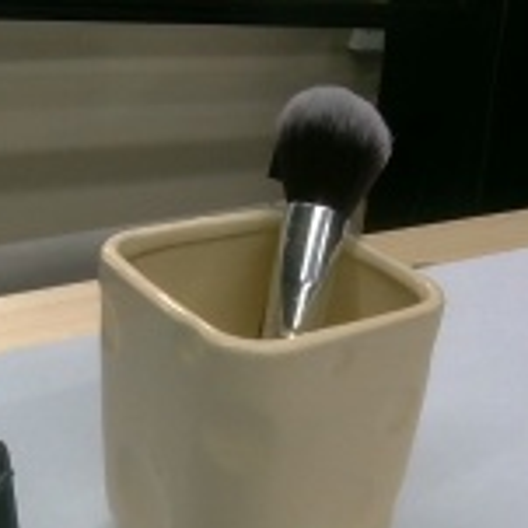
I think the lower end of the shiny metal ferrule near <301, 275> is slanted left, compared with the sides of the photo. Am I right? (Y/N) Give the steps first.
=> Ends: lower <285, 343>; upper <318, 204>
Result: Y
